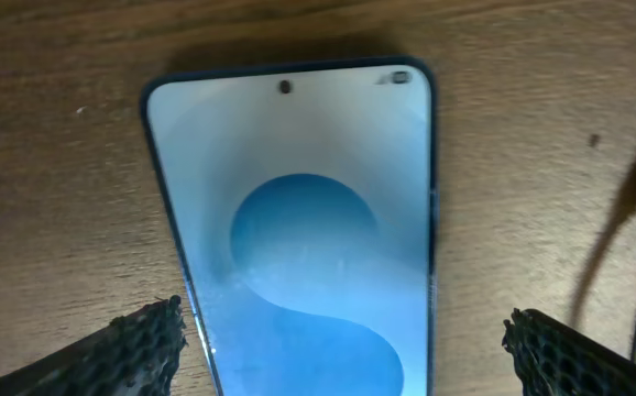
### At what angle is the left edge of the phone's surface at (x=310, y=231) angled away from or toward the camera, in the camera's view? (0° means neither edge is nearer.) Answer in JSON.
{"direction": "away", "degrees": 6}

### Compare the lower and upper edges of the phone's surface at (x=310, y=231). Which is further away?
Lower

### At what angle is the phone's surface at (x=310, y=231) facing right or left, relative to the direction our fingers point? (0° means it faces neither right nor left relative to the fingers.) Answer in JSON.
{"direction": "right", "degrees": 1}

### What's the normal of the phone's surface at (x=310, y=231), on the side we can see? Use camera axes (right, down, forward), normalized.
(-0.08, 0.36, -0.93)

